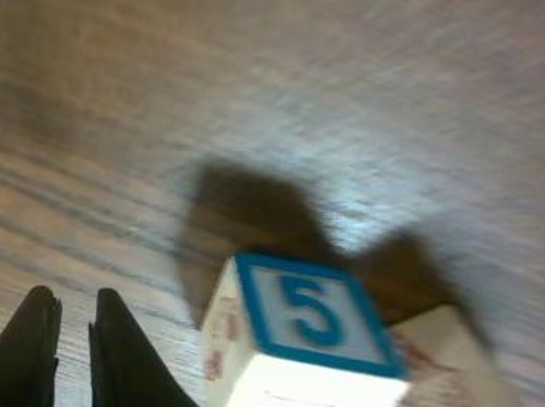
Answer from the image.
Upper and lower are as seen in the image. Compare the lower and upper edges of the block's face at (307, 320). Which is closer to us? the lower edge
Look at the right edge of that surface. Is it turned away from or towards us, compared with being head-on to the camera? away from us
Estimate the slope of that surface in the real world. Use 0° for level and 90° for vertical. 89°
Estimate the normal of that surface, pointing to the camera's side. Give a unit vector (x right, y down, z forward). x=0.32, y=-0.82, z=-0.48
